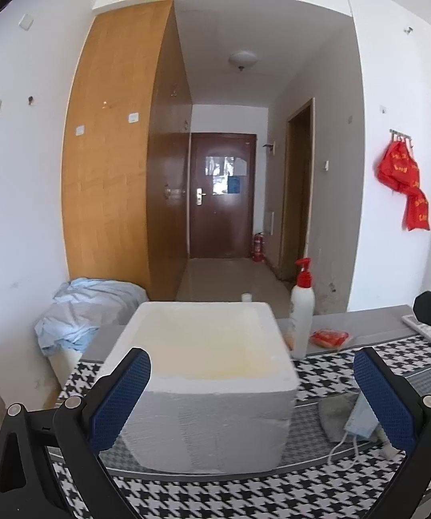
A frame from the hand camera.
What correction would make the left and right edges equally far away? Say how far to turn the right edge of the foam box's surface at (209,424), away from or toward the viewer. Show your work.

Normal (right, down, forward): [-0.02, 0.26, -0.97]
Result: turn it away from the viewer by 1 degree

